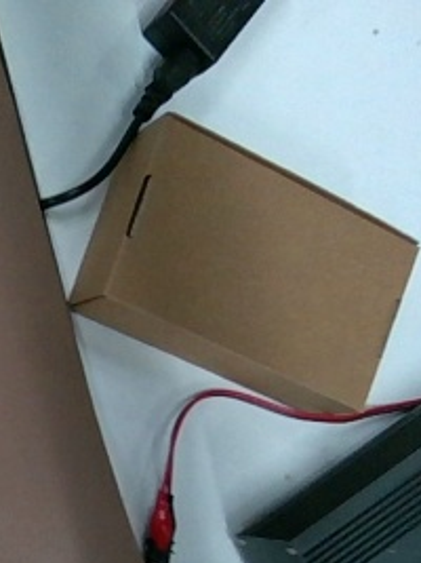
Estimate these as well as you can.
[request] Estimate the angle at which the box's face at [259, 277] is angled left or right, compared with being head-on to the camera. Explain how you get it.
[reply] Normal (right, down, forward): x=0.57, y=-0.16, z=-0.80
Result: 38° right
